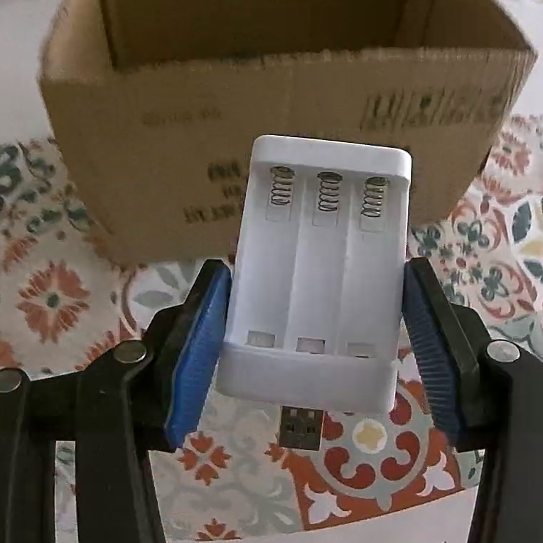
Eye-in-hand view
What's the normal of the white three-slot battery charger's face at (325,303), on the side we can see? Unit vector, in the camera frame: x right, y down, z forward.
(-0.10, -0.18, -0.98)
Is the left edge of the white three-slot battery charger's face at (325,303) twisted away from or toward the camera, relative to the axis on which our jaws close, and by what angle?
1 degree away
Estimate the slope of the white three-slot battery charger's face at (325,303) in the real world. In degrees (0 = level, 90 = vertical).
16 degrees
